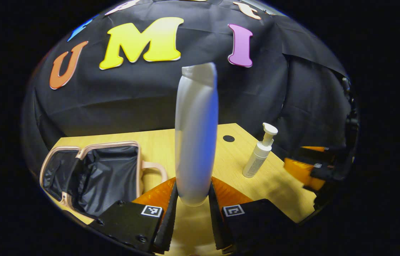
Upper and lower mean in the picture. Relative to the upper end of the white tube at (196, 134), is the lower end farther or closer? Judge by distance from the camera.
farther

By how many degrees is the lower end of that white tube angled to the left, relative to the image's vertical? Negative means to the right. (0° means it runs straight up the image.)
3

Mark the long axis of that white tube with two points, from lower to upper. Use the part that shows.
(192, 206) and (200, 62)

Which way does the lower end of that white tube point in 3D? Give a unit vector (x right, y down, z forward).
x=-0.05, y=0.96, z=0.26

